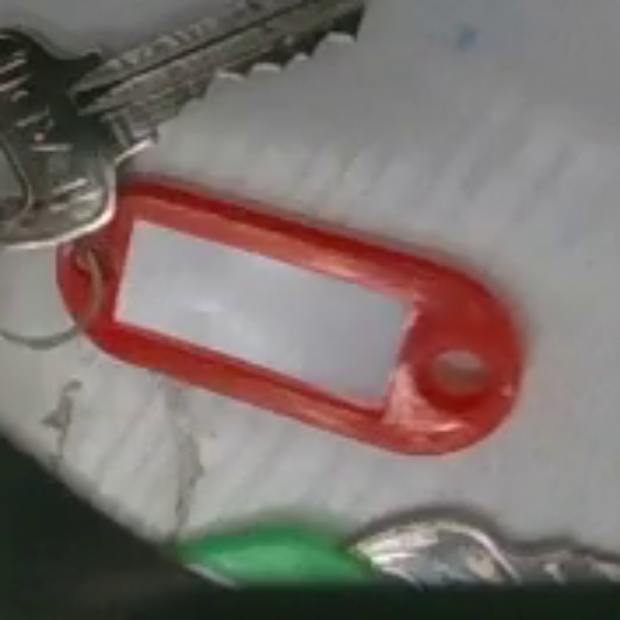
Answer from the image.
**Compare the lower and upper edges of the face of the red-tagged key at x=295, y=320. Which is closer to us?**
Upper

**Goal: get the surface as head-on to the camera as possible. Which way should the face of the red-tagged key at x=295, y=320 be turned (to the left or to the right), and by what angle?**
Turn it right by 14 degrees

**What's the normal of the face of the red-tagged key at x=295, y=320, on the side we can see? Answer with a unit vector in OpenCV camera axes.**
[-0.20, 0.56, -0.81]

